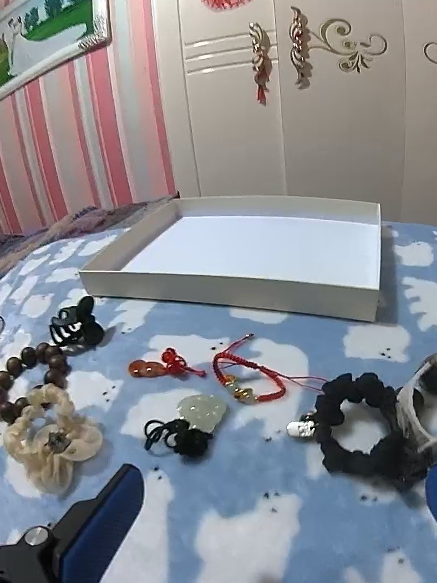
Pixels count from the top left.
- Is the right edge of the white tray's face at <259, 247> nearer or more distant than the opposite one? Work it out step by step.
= Normal (right, down, forward): [-0.17, -0.83, -0.54]
Result: Nearer.
